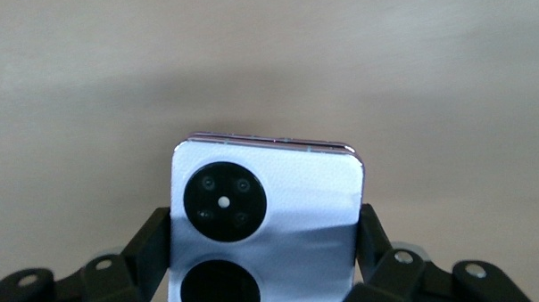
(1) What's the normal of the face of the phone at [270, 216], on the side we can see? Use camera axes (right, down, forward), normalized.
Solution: x=-0.04, y=0.27, z=-0.96
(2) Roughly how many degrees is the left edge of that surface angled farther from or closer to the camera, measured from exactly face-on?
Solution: 2 deg farther from the camera
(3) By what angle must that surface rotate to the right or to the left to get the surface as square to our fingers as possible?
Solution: 0 deg
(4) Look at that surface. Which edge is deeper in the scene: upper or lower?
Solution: the lower edge
